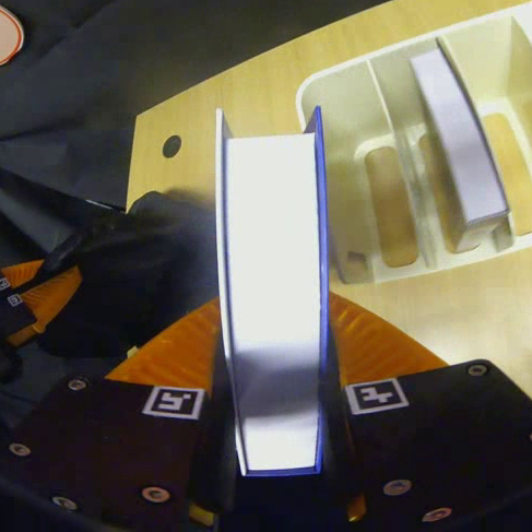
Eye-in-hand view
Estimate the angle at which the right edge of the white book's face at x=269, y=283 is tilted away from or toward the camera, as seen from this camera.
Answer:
2° toward.
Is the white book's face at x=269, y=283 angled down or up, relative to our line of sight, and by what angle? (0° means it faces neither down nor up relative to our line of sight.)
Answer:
11° down.
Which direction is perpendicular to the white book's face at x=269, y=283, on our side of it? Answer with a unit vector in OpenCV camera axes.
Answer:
[-0.04, 0.14, -0.99]
